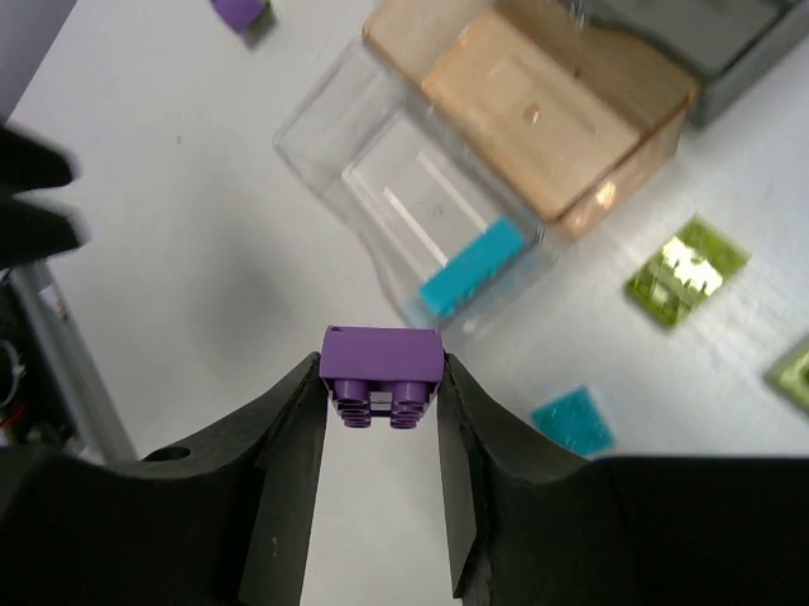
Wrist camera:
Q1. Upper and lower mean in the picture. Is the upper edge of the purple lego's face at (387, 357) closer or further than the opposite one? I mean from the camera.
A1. Further.

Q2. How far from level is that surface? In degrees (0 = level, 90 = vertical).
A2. 40 degrees.

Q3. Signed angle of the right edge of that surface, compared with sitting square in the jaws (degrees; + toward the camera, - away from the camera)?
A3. -1

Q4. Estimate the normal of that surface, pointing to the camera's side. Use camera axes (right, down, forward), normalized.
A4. [0.02, -0.59, -0.81]

